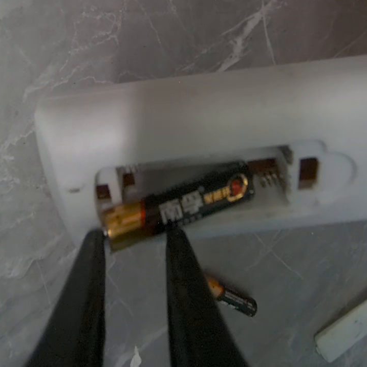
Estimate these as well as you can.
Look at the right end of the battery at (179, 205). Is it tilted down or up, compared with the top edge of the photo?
Up
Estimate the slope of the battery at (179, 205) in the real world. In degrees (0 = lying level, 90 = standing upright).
6 degrees
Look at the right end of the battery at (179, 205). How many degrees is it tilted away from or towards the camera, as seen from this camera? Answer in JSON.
{"direction": "away", "degrees": 5}
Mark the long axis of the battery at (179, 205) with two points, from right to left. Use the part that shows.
(252, 175) and (104, 234)
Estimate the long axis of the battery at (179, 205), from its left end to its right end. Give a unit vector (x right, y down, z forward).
(0.93, -0.34, 0.12)
